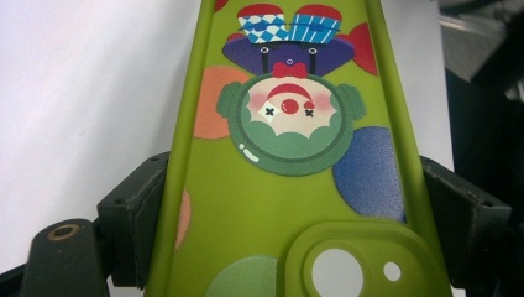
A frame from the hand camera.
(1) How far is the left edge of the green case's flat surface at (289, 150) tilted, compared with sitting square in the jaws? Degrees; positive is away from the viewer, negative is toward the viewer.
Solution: -1
